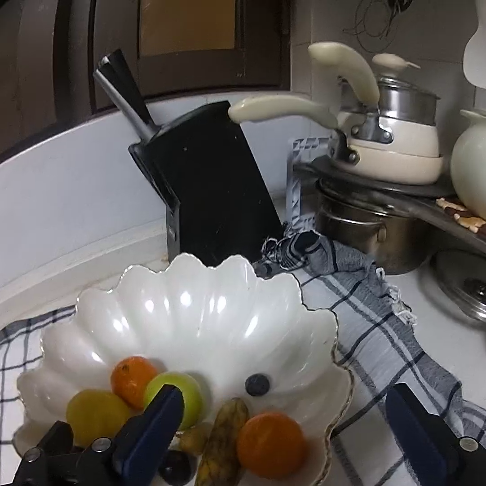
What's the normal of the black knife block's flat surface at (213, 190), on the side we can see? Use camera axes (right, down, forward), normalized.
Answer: (0.43, 0.37, -0.82)
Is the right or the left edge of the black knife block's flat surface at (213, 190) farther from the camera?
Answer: Right.
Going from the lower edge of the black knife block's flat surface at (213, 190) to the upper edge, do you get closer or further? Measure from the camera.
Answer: Closer.
